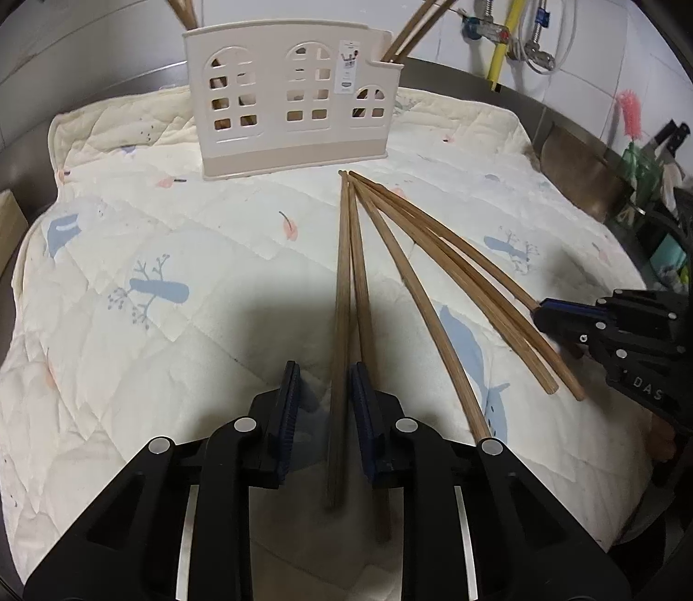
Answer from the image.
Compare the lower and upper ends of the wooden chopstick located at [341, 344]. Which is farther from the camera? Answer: Upper.
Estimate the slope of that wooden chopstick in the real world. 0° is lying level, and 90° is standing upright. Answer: 0 degrees.
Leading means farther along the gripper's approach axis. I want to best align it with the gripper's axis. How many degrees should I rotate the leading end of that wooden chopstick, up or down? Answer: Turn it down by 37 degrees.
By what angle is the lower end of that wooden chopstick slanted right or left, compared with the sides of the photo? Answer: Left by 2 degrees.
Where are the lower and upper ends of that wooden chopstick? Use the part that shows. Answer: [333, 508] and [345, 177]
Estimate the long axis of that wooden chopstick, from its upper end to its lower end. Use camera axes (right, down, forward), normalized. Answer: x=-0.01, y=0.80, z=-0.61
